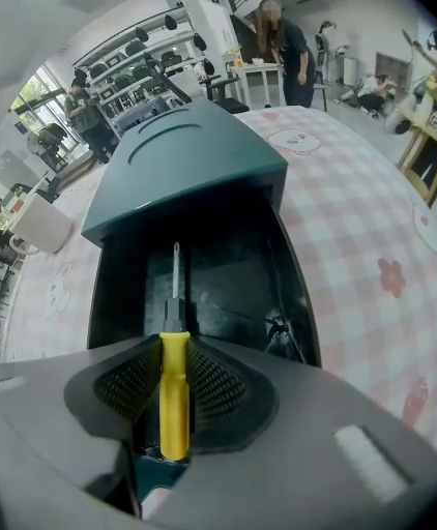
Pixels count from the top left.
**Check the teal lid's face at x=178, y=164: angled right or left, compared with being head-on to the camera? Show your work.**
Normal (right, down, forward): x=-0.13, y=-0.39, z=-0.91
Result: left

